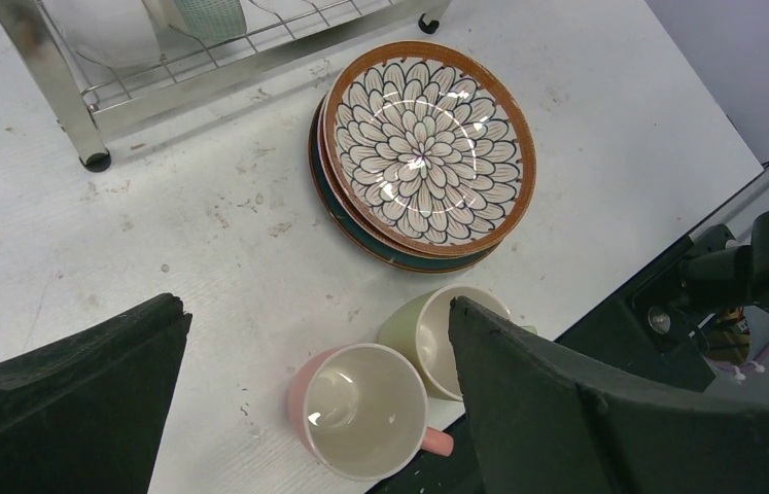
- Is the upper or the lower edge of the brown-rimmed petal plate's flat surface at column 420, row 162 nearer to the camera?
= The lower edge.
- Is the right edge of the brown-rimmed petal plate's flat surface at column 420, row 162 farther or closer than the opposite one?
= Farther.
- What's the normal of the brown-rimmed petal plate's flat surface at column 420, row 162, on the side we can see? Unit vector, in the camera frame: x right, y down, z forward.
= x=0.36, y=-0.26, z=-0.90
